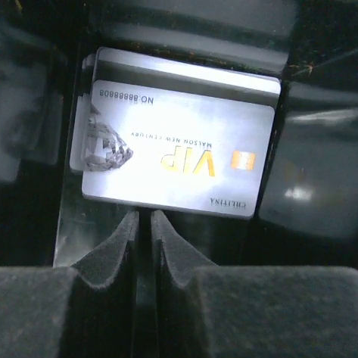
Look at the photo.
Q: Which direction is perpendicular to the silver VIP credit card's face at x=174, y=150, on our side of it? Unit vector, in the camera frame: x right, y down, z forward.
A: [0.13, 0.17, -0.98]
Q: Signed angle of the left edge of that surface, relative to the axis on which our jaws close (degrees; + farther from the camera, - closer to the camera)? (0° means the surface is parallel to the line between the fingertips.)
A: -2
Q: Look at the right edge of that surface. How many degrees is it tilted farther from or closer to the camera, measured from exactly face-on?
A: 7 degrees farther from the camera
